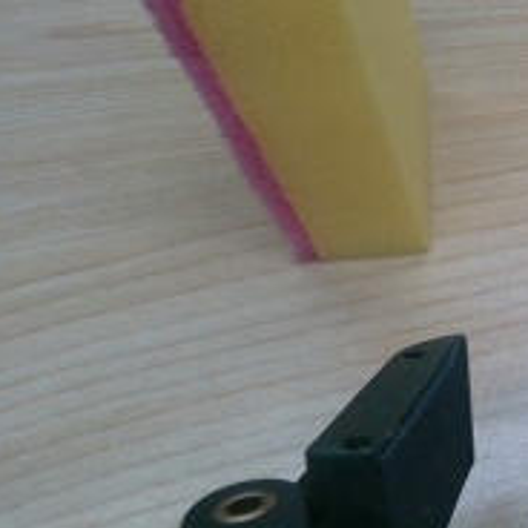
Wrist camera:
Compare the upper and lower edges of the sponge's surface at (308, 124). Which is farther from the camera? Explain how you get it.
Normal (right, down, forward): (-0.14, 0.77, -0.62)
Result: Lower.
